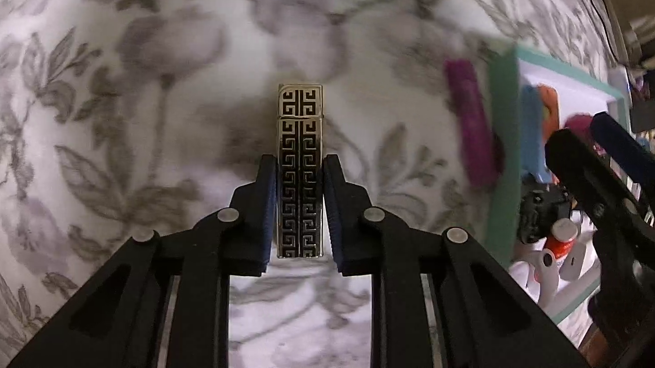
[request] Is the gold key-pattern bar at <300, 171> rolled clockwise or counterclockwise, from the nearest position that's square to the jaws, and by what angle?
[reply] 0 deg
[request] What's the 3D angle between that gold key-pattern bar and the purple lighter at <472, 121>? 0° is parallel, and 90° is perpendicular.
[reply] 11 deg
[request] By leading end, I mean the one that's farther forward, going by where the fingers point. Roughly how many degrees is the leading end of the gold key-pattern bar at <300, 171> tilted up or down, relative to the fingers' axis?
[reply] 67 deg up
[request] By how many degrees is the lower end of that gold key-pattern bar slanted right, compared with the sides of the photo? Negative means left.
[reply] 0
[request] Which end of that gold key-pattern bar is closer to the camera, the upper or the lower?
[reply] Upper
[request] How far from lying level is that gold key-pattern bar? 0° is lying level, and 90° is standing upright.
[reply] 6 deg
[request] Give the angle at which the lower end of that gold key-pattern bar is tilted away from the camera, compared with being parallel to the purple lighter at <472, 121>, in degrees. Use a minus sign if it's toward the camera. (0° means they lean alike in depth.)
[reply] 4
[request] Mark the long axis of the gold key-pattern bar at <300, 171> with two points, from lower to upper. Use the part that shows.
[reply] <300, 257> and <300, 84>
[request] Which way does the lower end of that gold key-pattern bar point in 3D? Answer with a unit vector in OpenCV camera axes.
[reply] [0.00, 0.98, 0.19]
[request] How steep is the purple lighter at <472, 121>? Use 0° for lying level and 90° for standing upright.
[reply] 1 deg
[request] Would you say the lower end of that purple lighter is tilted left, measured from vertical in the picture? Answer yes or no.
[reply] No
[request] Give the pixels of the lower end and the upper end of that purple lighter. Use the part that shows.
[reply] <482, 187> and <456, 57>
